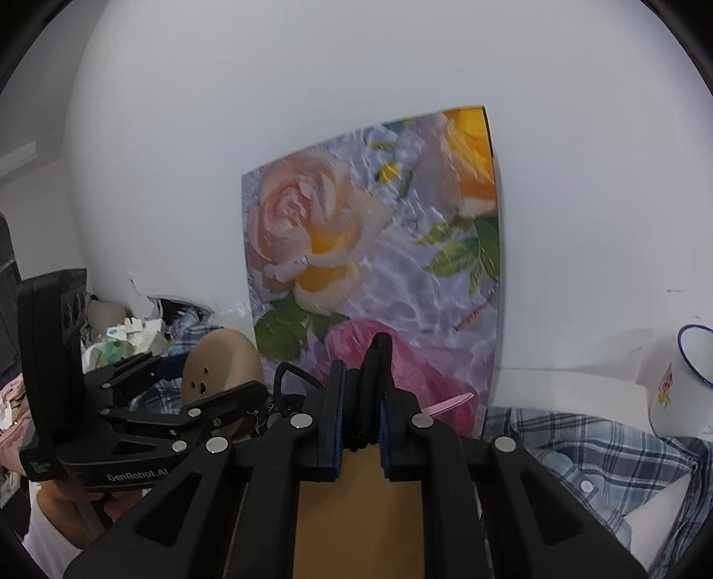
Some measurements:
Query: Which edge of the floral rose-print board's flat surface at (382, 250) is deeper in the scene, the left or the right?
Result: the left edge
